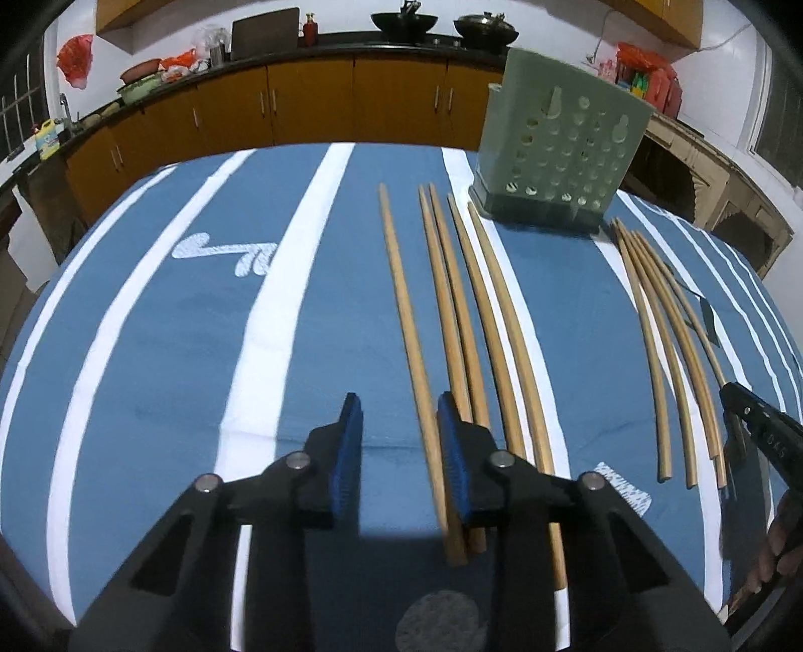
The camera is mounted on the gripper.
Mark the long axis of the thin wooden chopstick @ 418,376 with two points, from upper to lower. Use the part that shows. 379,184 and 454,566
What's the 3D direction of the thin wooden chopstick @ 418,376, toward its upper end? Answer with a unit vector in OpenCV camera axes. (-0.14, -0.79, 0.60)
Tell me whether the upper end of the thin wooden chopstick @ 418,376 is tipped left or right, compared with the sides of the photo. left
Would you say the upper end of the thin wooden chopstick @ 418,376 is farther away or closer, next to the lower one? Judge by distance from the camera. farther away
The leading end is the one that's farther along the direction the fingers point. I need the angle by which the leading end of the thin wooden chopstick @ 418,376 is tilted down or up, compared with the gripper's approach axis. up by 38°
